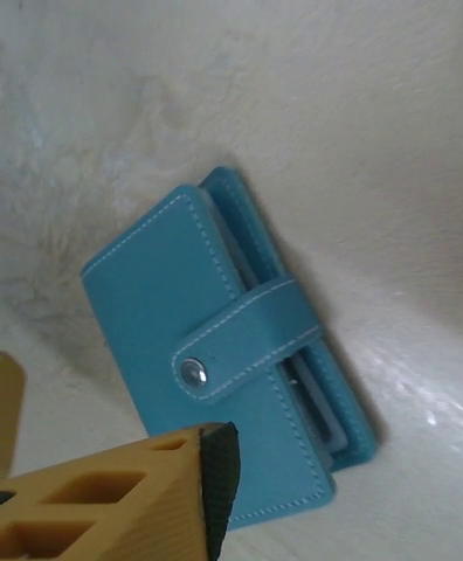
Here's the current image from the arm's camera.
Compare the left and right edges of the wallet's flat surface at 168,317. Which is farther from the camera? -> left
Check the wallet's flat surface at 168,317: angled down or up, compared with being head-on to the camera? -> down
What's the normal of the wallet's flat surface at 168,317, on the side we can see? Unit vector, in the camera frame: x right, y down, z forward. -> (-0.67, 0.16, -0.73)
